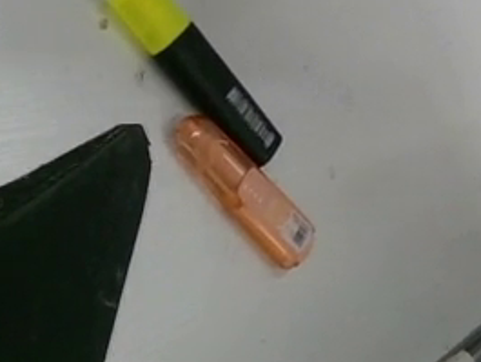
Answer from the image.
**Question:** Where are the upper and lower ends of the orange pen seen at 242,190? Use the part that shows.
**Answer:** 181,121 and 304,259

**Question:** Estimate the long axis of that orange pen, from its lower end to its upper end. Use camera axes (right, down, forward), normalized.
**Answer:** (-0.65, -0.72, -0.24)

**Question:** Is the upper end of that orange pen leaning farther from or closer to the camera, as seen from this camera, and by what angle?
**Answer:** 15 deg closer to the camera.

